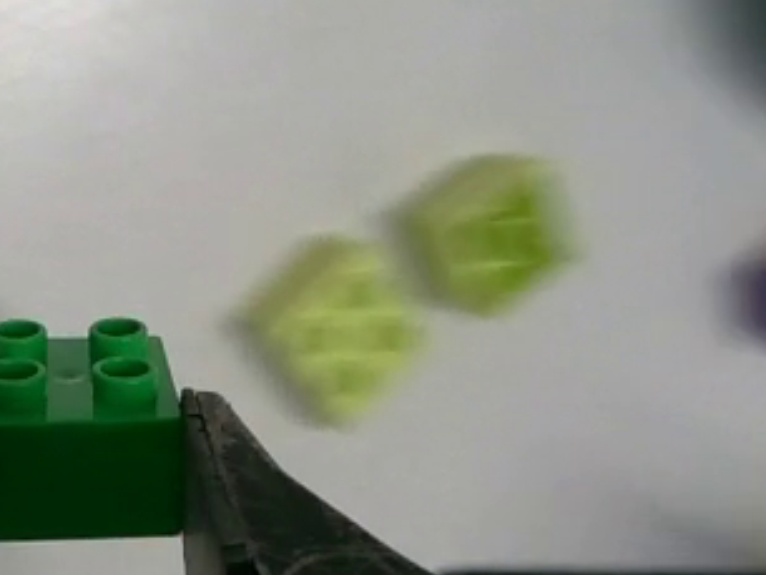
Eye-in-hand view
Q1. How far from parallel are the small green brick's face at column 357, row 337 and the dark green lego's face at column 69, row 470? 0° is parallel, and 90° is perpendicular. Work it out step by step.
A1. Normal (right, down, forward): [0.57, 0.27, -0.78]
Other normal: [0.33, 0.27, -0.91]
Result: 16°

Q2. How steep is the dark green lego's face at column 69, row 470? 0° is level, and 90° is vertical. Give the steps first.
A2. Normal (right, down, forward): [0.33, 0.27, -0.91]
Up: [0.60, 0.25, -0.76]
Result: 18°

